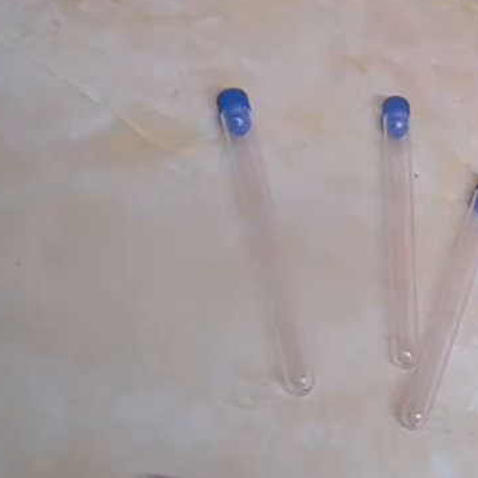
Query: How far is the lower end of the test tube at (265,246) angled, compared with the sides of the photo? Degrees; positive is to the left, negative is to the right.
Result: -13
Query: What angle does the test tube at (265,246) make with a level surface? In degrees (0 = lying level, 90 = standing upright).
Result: 0°
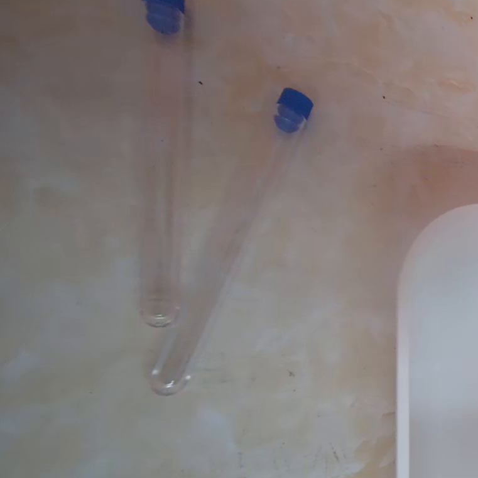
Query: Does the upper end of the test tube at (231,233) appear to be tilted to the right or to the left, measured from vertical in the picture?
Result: Right
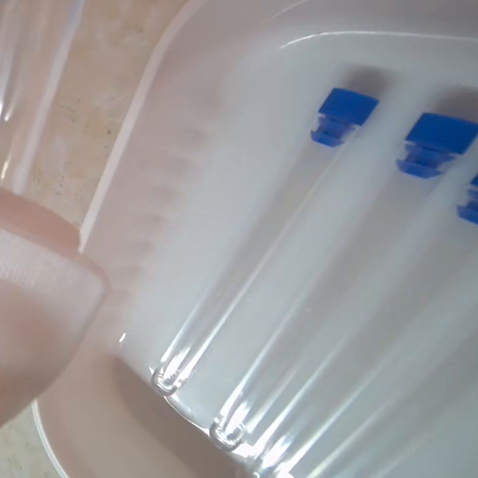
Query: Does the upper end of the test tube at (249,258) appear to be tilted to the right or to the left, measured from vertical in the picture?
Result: Right
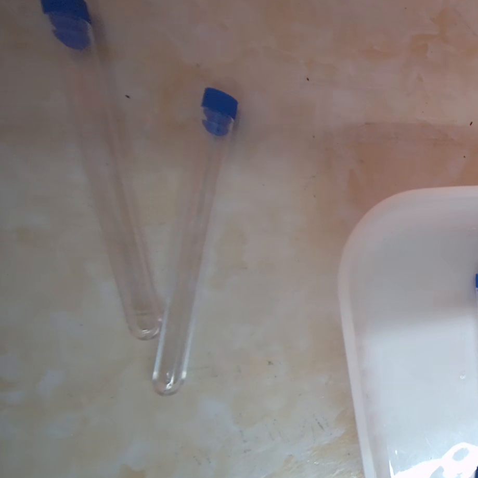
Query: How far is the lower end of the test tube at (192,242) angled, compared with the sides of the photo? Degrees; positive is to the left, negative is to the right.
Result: 11
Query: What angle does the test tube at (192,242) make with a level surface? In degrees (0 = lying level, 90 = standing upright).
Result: 0°
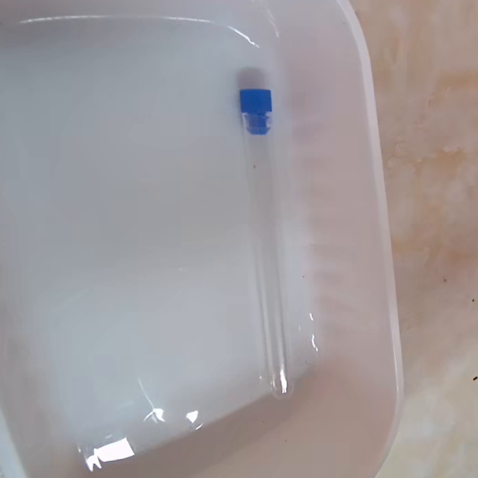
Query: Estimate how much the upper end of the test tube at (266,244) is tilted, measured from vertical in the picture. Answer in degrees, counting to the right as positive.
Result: -5
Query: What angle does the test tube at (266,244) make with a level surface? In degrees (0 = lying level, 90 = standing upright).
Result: 1°
